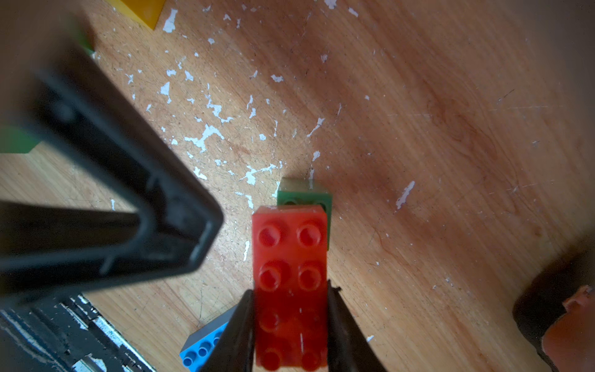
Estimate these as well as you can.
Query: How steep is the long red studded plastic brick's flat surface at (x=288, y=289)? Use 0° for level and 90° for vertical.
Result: 5 degrees
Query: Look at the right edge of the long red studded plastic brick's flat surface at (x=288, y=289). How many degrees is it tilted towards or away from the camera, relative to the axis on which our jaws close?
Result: 0 degrees
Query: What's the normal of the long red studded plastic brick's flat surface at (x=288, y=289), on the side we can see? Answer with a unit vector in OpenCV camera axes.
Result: [0.02, 0.03, -1.00]
